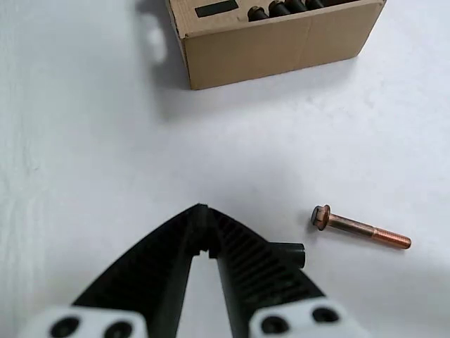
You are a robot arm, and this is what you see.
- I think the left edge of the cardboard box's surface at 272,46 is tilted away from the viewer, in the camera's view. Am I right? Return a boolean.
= false
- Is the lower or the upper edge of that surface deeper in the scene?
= lower
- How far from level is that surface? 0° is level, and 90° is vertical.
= 88°
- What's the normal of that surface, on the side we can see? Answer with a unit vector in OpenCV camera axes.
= [0.24, 0.87, -0.44]
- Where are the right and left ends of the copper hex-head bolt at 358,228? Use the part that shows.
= 411,244 and 312,214
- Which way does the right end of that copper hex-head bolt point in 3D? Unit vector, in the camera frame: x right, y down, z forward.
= [0.96, 0.29, -0.03]
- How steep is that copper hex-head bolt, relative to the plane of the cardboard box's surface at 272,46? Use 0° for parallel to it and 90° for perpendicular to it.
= 29°
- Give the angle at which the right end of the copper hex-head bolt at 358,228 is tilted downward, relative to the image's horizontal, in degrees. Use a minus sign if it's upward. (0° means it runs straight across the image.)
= 17
